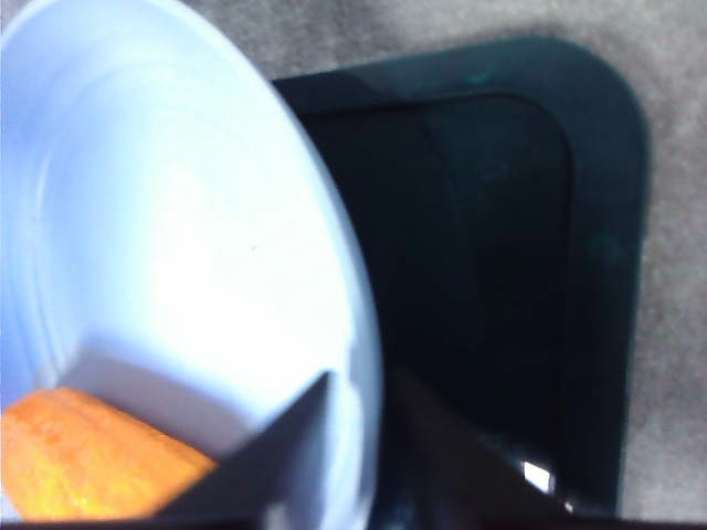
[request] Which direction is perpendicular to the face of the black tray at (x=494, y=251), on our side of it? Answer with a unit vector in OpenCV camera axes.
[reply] [-0.57, 0.13, -0.81]
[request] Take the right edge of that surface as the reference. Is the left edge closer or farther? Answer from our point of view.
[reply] farther
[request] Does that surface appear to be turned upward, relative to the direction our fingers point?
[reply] yes
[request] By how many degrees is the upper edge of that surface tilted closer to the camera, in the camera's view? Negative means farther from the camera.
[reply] 6
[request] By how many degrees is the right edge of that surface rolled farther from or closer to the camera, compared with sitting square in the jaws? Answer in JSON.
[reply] {"direction": "closer", "degrees": 34}
